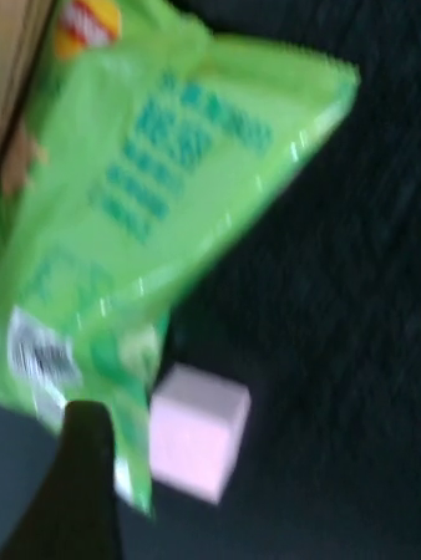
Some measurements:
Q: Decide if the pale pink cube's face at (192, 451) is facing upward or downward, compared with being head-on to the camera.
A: down
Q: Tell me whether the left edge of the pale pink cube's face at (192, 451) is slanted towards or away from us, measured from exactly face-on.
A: away
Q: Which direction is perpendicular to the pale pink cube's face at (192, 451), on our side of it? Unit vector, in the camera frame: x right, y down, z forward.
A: [-0.34, 0.20, -0.92]
